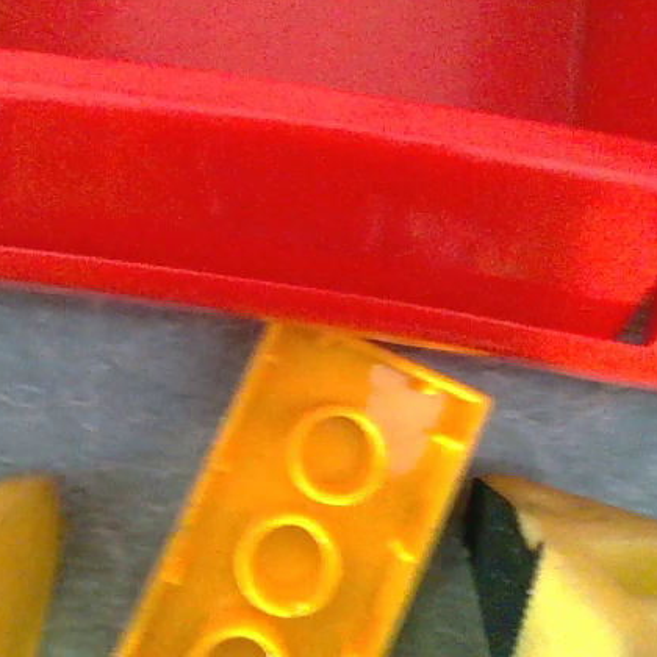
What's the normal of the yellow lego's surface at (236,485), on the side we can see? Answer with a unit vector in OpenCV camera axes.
[0.12, 0.00, -0.99]
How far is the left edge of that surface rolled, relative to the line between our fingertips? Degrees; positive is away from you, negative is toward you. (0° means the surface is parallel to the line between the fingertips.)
-2
